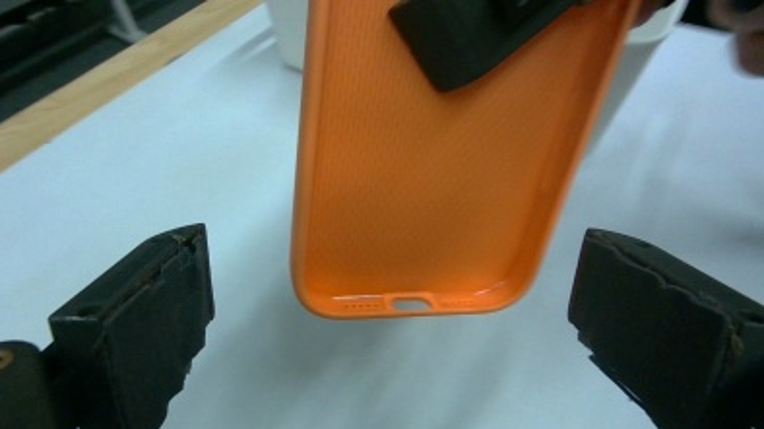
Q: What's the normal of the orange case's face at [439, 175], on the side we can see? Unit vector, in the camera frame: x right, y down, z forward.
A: (0.26, 0.47, -0.84)
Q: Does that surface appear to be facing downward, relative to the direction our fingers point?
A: Yes.
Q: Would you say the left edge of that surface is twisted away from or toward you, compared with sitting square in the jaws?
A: Toward.
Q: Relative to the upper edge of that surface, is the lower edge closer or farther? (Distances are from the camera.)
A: Farther.
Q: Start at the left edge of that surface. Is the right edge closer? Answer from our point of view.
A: No.
